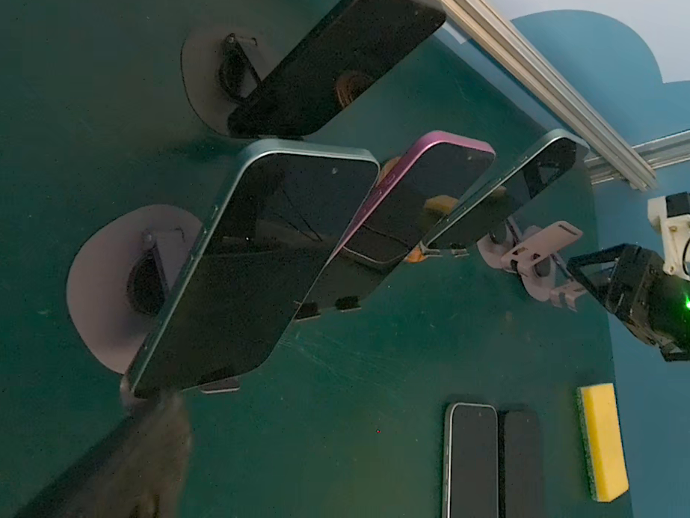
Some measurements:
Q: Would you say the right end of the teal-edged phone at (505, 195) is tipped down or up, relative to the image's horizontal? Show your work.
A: Ends: right (579, 135); left (430, 254)
Result: Up.
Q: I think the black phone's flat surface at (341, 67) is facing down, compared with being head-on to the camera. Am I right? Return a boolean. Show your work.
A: Normal (right, down, forward): x=0.30, y=0.94, z=-0.19
Result: True
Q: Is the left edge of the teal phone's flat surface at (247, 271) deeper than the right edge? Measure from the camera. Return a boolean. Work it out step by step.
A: Normal (right, down, forward): x=0.44, y=0.74, z=-0.51
Result: False
